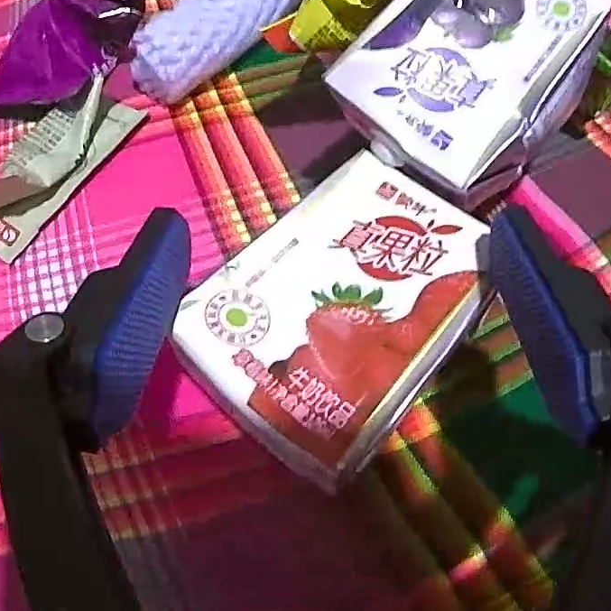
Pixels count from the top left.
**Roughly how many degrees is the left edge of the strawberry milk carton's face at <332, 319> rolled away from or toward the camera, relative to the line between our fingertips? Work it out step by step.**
Normal (right, down, forward): [-0.05, -0.38, -0.92]
Line between the fingertips: [1.00, 0.02, -0.05]
Result: 0°.

